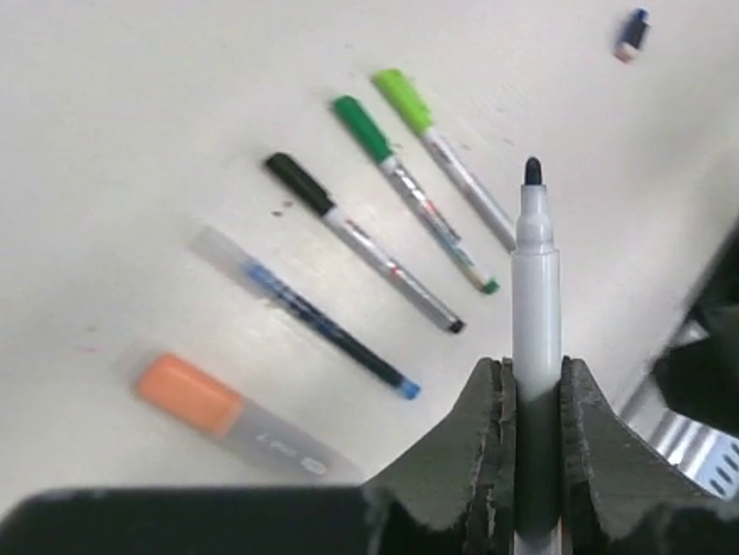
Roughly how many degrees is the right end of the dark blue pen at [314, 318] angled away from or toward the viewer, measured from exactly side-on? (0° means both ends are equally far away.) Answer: 2° away from the viewer
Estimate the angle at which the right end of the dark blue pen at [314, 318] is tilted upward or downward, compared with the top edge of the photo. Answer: 38° downward
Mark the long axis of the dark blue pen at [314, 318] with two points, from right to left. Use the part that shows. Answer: [416, 396] and [203, 233]
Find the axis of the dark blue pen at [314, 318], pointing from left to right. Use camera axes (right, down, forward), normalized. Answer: x=0.77, y=0.64, z=0.06
